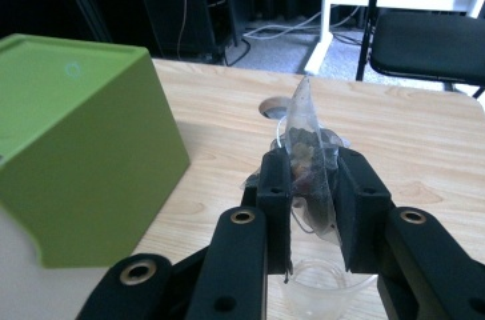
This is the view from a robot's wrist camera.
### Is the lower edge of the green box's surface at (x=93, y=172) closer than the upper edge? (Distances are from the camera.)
No

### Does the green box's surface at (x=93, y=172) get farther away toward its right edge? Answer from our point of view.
Yes

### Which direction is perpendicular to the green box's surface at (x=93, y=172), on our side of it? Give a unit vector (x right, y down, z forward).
x=0.93, y=0.17, z=-0.33

